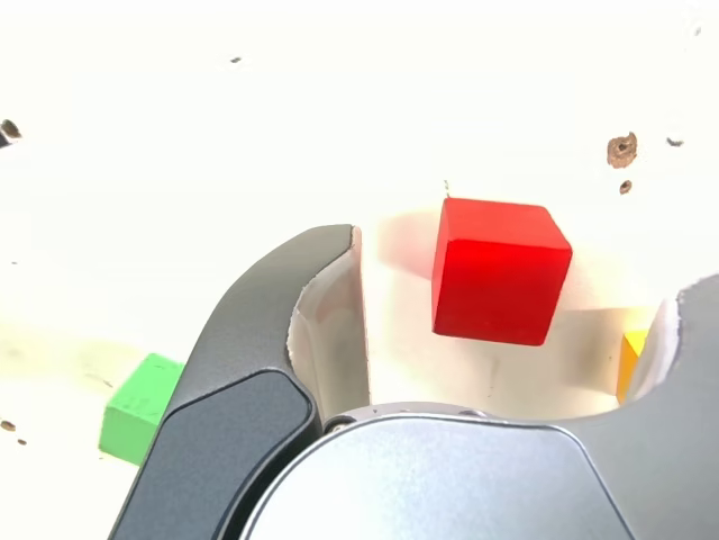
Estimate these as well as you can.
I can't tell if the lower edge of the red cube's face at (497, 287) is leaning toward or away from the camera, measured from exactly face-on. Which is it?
away from the camera
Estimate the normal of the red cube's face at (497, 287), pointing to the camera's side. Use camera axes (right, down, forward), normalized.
(-0.11, 0.48, -0.87)
